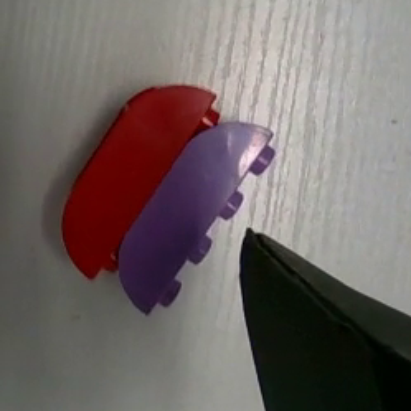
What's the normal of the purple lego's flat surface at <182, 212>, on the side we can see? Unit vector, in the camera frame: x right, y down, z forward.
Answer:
(0.19, 0.19, -0.96)
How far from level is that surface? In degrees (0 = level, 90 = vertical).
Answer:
4°
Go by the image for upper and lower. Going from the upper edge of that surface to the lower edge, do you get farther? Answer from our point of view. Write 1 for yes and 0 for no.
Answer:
1
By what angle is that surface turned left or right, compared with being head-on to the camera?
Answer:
Right by 9°
